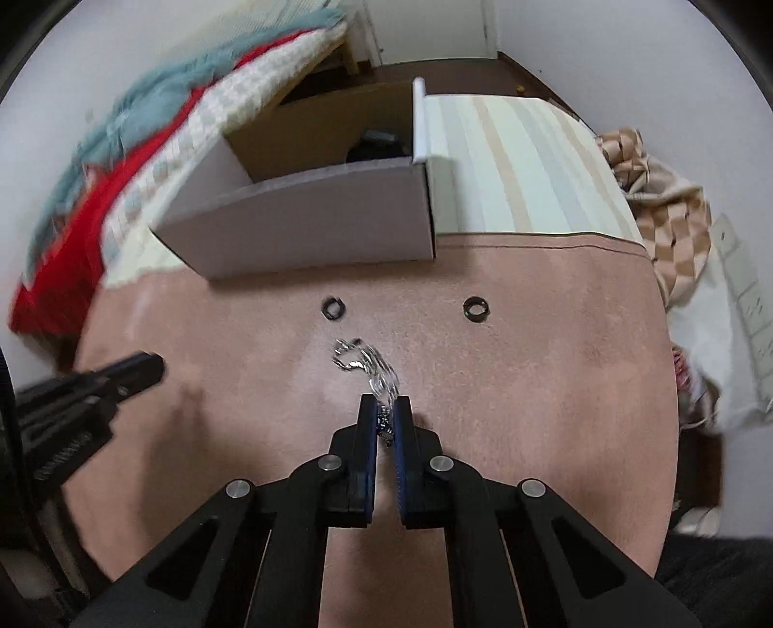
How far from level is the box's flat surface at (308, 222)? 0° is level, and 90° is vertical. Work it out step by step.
Normal (right, down, forward): (-0.06, 0.90, -0.44)
Up: (-0.19, -0.45, -0.87)
Result: 89 degrees.
